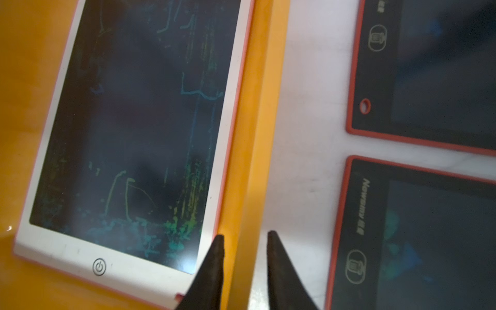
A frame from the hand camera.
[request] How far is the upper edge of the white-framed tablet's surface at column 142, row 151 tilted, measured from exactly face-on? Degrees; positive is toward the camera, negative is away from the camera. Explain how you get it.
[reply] Normal (right, down, forward): (-0.09, -0.06, -0.99)
Result: -6
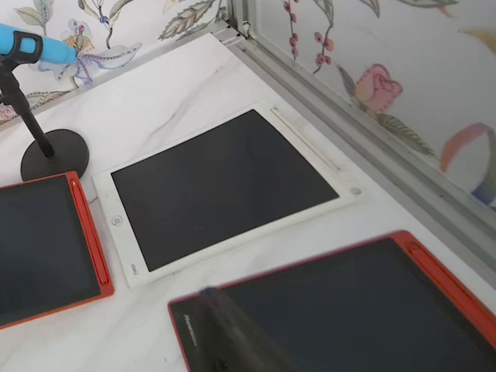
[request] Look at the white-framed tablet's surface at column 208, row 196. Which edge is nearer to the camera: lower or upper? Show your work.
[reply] Normal (right, down, forward): (0.00, -0.57, -0.82)
Result: lower
